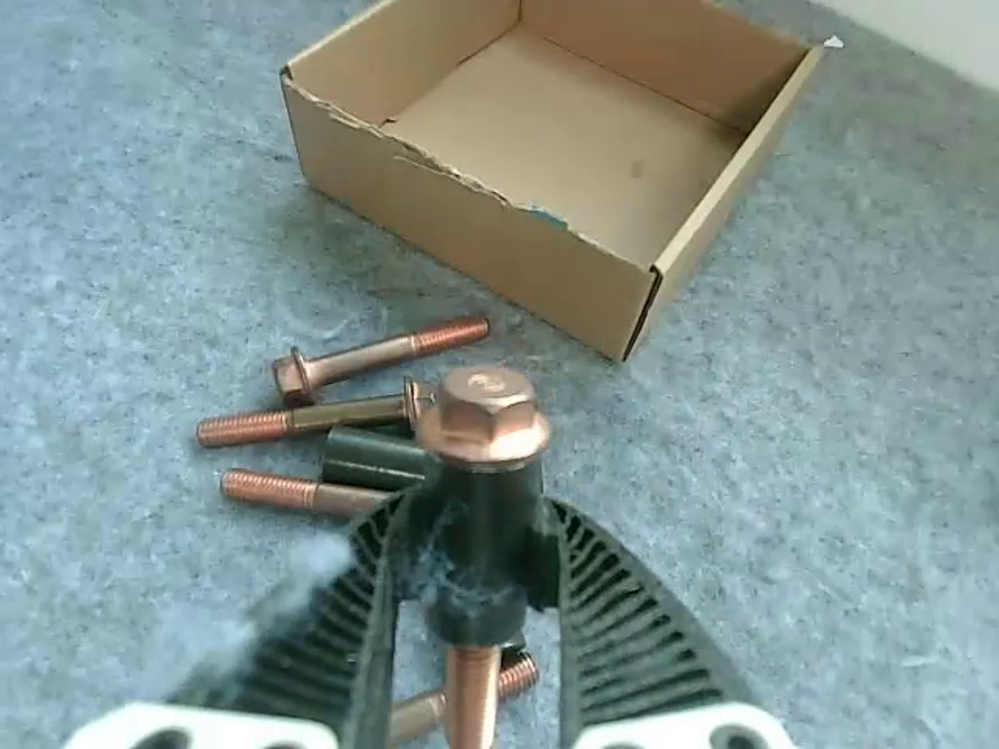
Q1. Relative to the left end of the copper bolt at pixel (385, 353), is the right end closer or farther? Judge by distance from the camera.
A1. Farther.

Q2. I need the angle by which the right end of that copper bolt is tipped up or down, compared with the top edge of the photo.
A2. Up by 16°.

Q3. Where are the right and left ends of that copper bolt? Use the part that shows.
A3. (488, 323) and (275, 384)

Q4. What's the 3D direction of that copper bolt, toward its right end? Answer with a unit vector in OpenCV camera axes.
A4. x=0.88, y=-0.28, z=0.38

